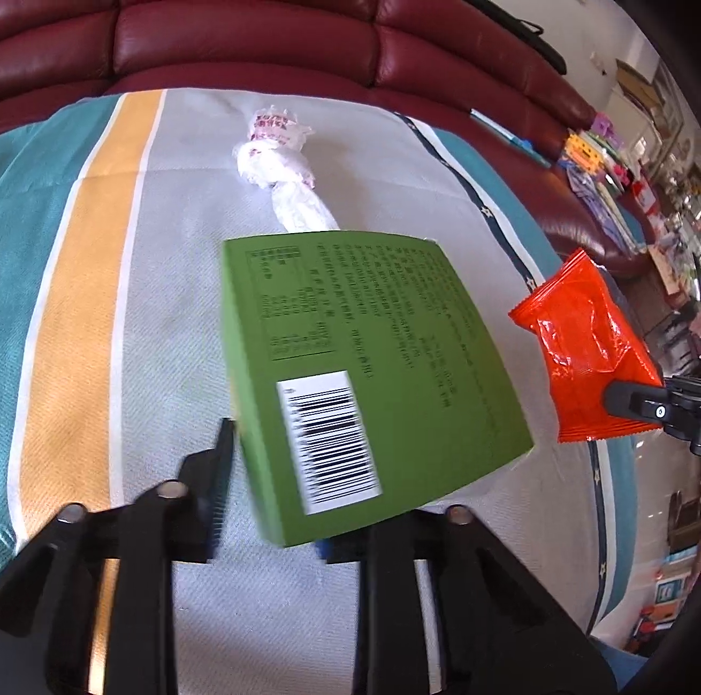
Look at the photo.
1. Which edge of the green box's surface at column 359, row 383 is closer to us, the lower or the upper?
lower
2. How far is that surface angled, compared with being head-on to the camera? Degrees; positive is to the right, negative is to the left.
20
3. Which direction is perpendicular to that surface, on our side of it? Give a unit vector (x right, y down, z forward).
[0.30, -0.45, -0.84]
